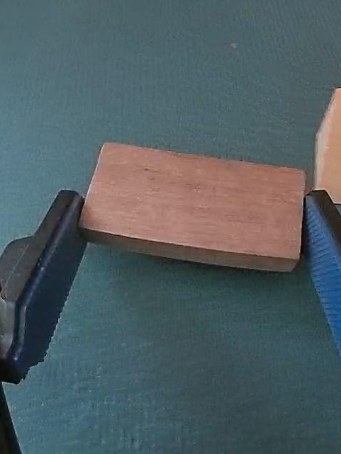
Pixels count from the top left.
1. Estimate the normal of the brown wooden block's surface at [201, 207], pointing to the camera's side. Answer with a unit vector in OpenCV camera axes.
(-0.05, -0.34, -0.94)
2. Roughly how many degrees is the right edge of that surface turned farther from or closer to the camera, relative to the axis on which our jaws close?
Closer by 1°
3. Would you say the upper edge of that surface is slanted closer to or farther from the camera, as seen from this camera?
Farther
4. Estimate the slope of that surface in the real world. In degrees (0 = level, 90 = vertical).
4°
